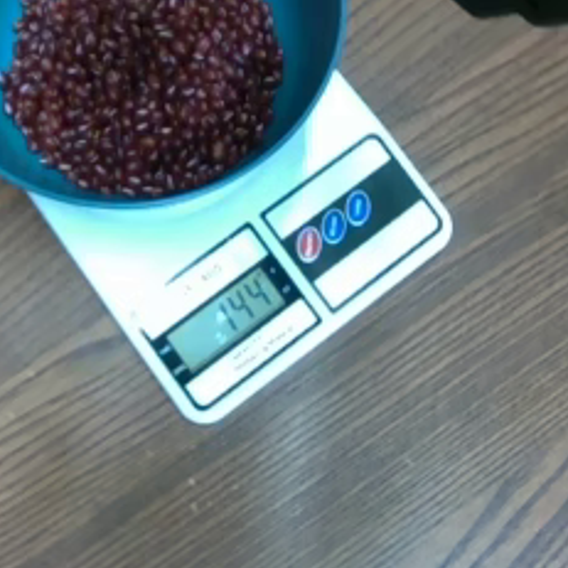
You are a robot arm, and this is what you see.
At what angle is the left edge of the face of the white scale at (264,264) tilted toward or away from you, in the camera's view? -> 7° toward
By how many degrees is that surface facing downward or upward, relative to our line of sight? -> 5° up
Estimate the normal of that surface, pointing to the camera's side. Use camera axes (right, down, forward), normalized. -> (0.14, -0.06, -0.99)
